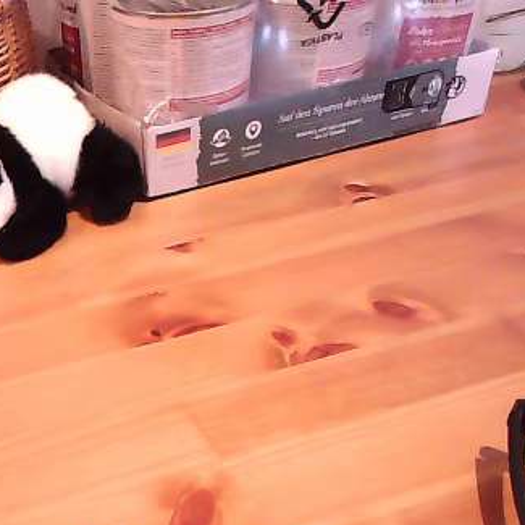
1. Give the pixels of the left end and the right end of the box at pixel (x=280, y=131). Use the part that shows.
(x=94, y=177) and (x=500, y=79)
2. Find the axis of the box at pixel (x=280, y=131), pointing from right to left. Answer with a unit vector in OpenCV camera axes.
(-0.85, 0.23, -0.48)
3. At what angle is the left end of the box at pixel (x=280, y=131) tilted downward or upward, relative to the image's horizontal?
Downward by 14°
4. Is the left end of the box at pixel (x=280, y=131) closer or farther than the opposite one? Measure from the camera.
Closer
